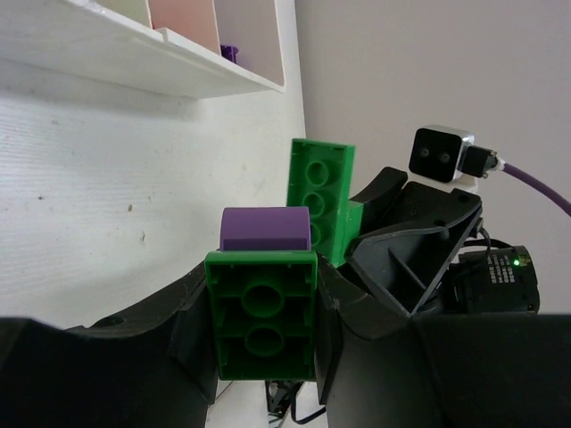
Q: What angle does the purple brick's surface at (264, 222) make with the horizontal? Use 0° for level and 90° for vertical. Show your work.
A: Normal (right, down, forward): [0.08, -0.64, -0.77]
Up: [0.94, -0.08, -0.33]
Result: 68°
